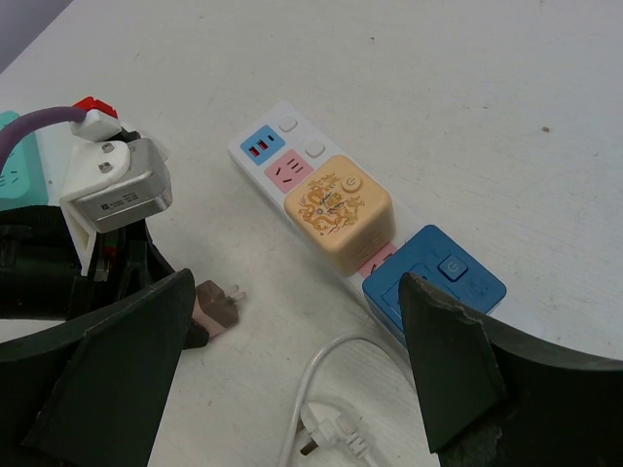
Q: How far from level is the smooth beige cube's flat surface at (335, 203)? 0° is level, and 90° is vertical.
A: 2°
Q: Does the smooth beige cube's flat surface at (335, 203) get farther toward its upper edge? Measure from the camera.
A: yes
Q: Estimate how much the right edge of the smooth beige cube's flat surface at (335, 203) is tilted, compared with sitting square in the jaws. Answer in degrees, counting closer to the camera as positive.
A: 15
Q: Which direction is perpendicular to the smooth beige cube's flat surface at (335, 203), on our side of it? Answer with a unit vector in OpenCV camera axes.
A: x=-0.26, y=-0.38, z=-0.89
